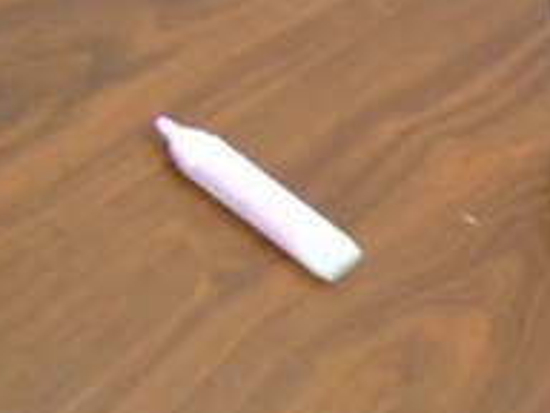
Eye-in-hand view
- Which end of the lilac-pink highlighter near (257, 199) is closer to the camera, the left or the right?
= The right end.
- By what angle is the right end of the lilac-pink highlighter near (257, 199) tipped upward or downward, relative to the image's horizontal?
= Downward by 37°.
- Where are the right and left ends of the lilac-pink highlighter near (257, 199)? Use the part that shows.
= (352, 271) and (153, 121)
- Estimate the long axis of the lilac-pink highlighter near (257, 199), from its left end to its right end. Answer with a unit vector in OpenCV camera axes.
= x=0.75, y=0.57, z=-0.34
